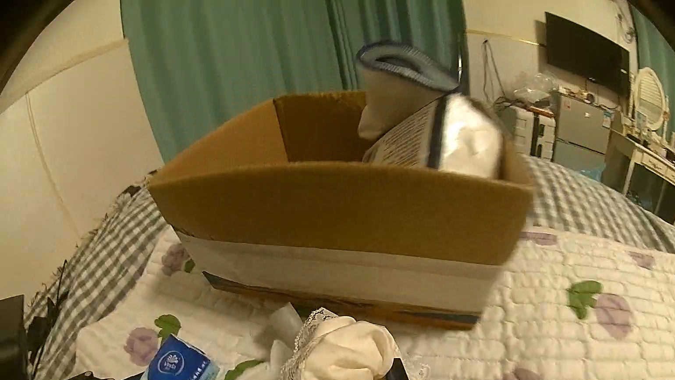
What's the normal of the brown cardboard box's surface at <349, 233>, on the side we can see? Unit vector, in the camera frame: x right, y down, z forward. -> x=-0.26, y=0.50, z=-0.83
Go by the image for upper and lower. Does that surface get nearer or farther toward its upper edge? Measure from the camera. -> nearer
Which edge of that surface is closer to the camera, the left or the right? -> right
